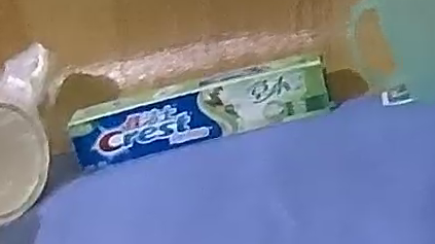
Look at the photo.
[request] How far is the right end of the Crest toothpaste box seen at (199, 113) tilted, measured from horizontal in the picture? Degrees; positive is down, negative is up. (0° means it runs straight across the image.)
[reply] -16
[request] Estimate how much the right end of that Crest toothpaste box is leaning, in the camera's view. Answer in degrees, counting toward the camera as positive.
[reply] 10
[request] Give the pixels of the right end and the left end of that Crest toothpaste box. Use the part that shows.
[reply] (328, 79) and (72, 150)
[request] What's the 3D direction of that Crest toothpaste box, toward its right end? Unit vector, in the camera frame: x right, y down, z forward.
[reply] [0.96, -0.24, -0.16]
